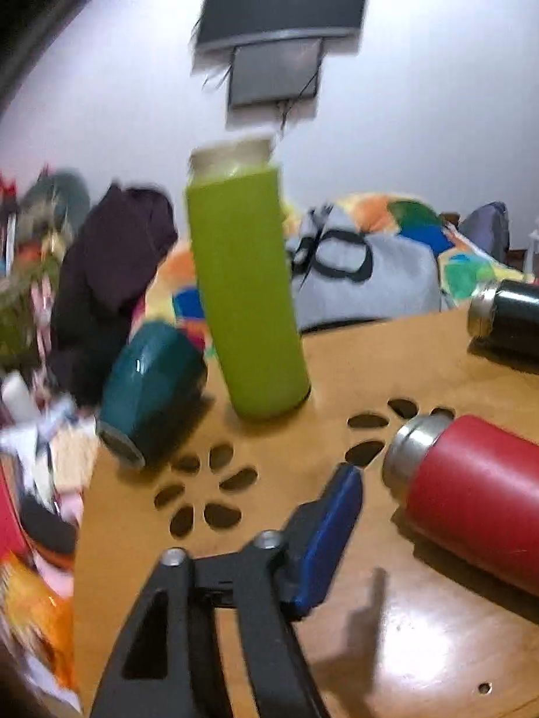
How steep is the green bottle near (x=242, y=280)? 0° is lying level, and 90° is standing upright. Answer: 89 degrees
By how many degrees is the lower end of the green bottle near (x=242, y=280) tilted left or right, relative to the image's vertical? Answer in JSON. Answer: {"direction": "right", "degrees": 11}
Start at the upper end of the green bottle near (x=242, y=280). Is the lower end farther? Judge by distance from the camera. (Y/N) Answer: Y
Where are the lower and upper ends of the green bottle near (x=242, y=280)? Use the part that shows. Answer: (x=277, y=414) and (x=227, y=143)
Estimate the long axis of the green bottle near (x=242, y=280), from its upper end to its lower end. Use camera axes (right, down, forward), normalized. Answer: (0.24, 0.84, 0.49)
